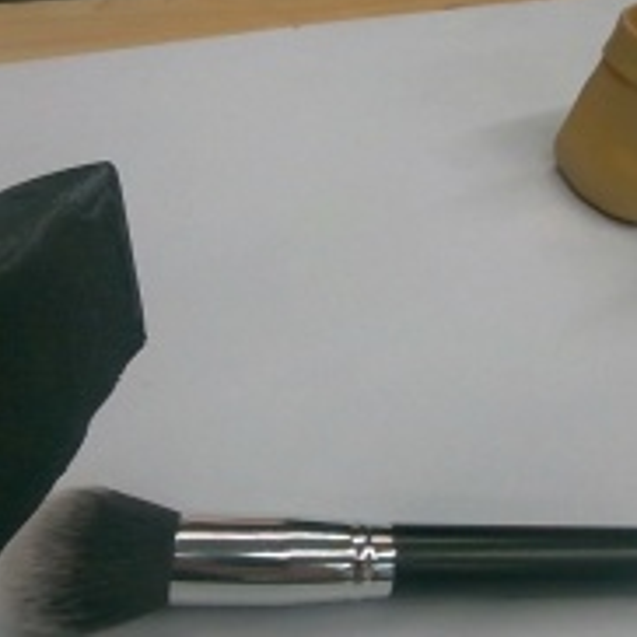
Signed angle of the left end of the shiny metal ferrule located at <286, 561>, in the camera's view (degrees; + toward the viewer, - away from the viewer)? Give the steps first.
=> Ends: left <173, 555>; right <394, 566>
Axis, right to left (right, down, forward): [-0.99, -0.13, -0.07]
Result: 4
